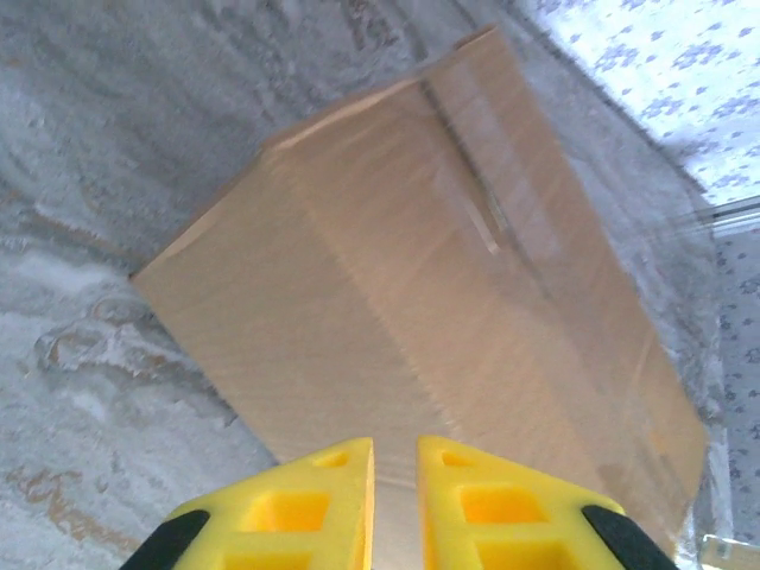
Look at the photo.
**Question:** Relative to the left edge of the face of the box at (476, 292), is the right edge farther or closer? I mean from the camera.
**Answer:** farther

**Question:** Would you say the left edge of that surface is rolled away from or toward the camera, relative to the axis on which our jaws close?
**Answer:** toward the camera

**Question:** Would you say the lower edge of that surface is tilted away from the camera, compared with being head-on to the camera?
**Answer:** no

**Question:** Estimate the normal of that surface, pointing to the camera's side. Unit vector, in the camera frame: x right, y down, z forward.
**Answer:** [0.60, -0.17, -0.78]

